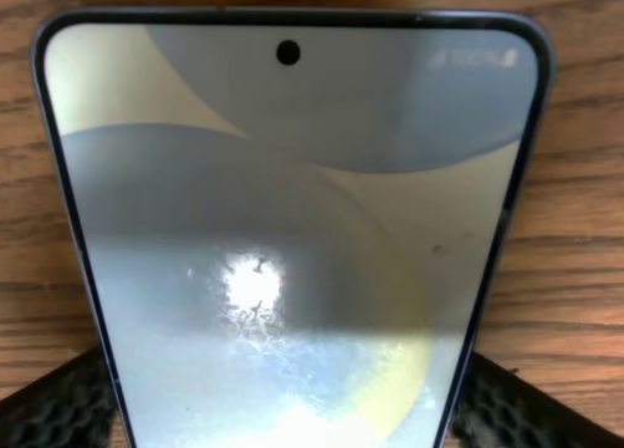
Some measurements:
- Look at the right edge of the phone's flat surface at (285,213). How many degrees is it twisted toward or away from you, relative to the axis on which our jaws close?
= Toward me by 1 degree.
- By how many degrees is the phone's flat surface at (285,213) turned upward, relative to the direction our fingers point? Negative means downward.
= 0
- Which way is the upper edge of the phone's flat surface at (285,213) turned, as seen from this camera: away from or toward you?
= Toward me.
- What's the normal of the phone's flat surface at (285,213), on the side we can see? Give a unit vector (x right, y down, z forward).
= x=0.03, y=0.44, z=-0.90
